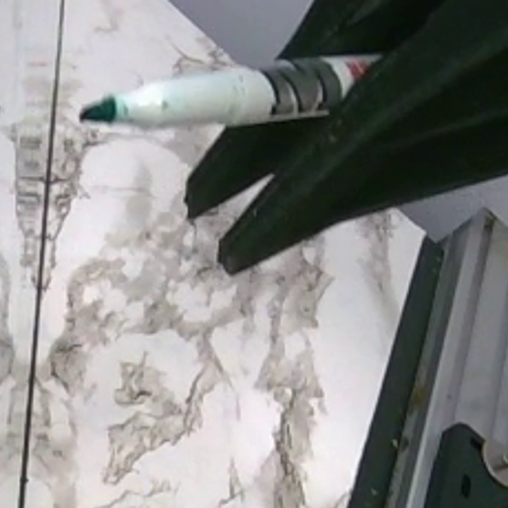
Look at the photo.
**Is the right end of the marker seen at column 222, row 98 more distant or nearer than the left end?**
More distant

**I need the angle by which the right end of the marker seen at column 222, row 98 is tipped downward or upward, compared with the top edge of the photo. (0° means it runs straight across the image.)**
Up by 7°

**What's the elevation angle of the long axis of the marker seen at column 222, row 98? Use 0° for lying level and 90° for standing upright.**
4°

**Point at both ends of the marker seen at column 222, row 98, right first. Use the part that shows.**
column 375, row 78 and column 80, row 116

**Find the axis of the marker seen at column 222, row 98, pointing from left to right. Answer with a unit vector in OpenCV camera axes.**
x=0.63, y=-0.15, z=0.76

